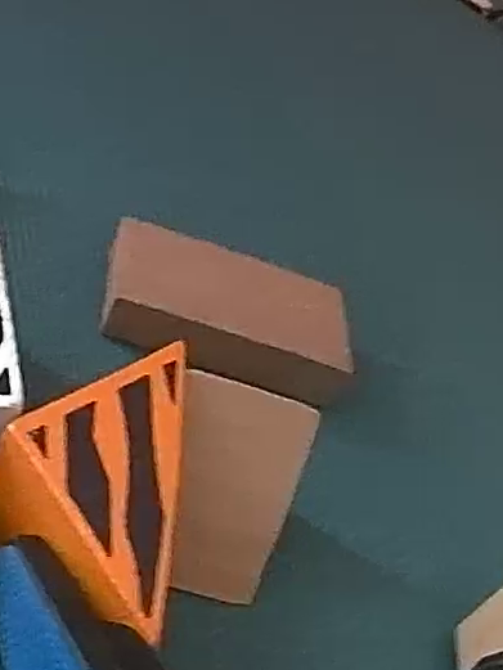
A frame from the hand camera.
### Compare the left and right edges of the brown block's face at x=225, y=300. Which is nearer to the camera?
Left.

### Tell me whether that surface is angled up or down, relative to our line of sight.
Up.

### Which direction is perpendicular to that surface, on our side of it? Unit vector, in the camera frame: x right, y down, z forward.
[0.42, -0.61, -0.67]

